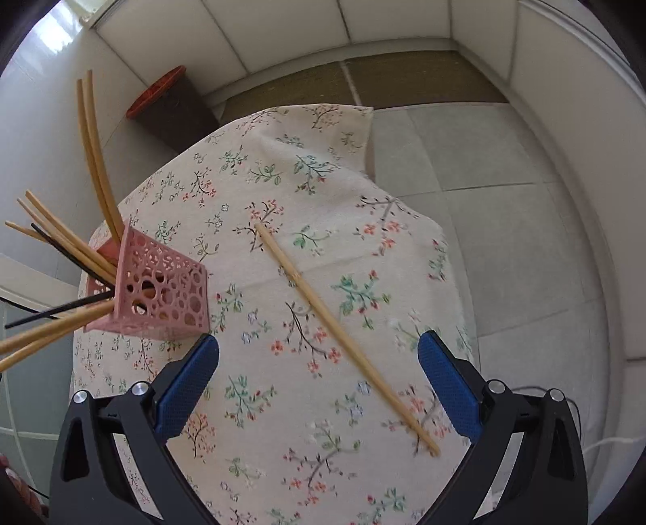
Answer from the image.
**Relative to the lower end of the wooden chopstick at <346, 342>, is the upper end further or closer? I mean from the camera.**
further

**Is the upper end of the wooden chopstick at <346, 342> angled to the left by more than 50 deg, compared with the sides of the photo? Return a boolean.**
false

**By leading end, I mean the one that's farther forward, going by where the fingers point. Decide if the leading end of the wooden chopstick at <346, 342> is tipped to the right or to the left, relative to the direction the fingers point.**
left

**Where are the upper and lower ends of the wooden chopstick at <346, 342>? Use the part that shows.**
<256, 223> and <440, 454>

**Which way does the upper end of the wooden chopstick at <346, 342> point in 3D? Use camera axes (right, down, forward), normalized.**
x=-0.59, y=-0.69, z=0.43

